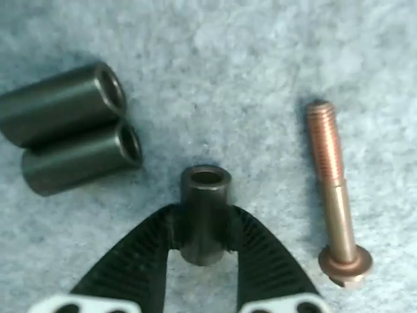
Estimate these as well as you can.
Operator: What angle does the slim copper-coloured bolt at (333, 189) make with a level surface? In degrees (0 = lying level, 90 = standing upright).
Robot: 6°
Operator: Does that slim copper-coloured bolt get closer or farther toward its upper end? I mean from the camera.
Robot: closer
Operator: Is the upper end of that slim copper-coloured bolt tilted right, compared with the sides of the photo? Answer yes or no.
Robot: no
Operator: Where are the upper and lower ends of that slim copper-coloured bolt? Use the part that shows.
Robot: (317, 101) and (350, 287)
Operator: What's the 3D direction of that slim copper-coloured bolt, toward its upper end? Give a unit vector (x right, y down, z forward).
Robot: (-0.29, -0.90, -0.31)
